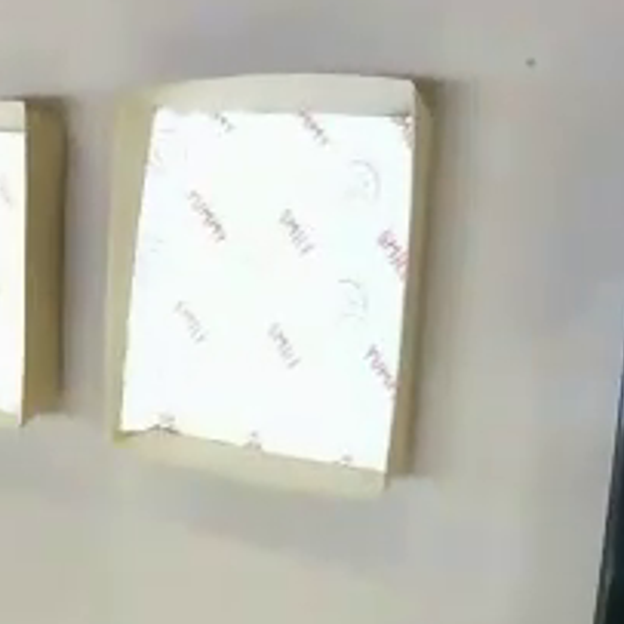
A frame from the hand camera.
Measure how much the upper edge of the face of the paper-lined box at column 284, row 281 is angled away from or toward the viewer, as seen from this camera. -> toward the viewer by 1°
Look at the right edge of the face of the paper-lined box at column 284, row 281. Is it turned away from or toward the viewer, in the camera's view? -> toward the viewer
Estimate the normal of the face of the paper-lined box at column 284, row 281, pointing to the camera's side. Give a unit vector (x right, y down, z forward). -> (-0.55, 0.03, -0.83)
